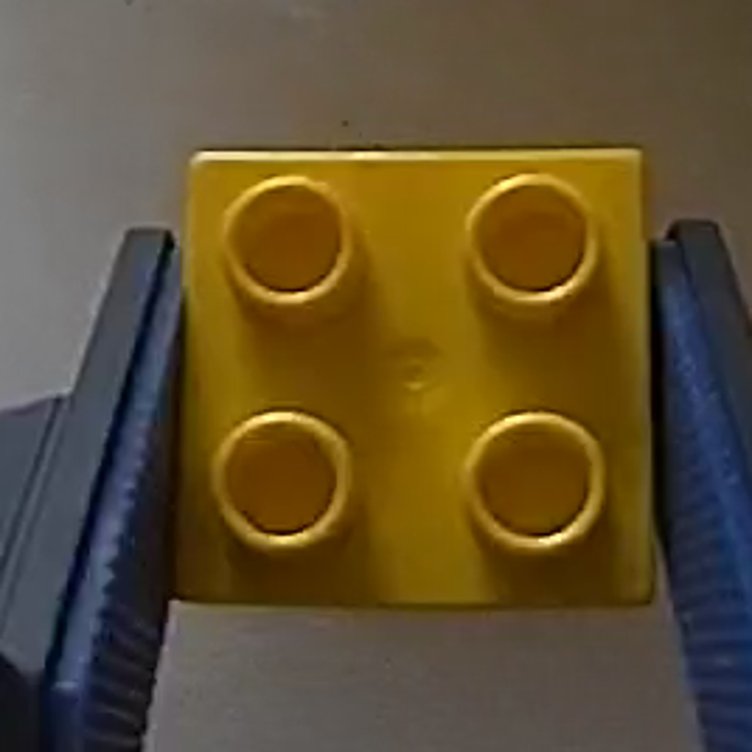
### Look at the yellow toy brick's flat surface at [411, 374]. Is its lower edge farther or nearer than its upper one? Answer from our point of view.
Nearer.

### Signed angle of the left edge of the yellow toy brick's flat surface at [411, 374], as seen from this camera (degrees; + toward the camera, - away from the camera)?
-4

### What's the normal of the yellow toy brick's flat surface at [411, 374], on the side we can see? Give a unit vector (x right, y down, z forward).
[-0.08, -0.15, -0.99]

